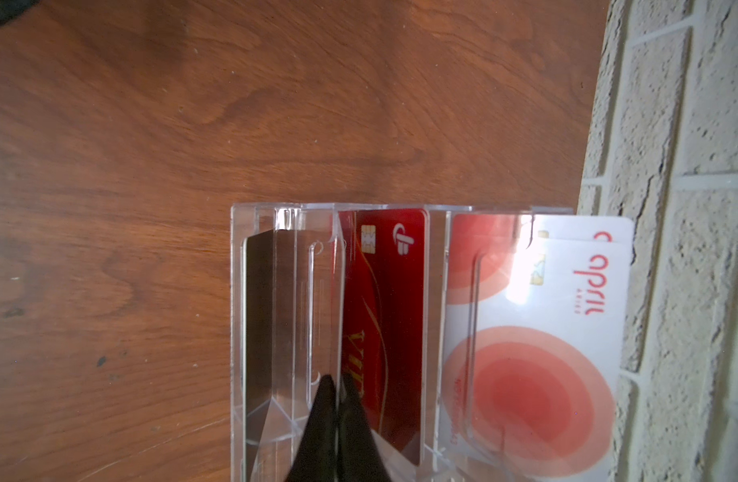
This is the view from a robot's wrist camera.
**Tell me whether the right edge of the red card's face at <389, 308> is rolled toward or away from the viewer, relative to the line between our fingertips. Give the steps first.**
Normal (right, down, forward): [-0.66, -0.05, -0.75]
Line between the fingertips: [0.99, 0.00, 0.13]
Result: toward the viewer

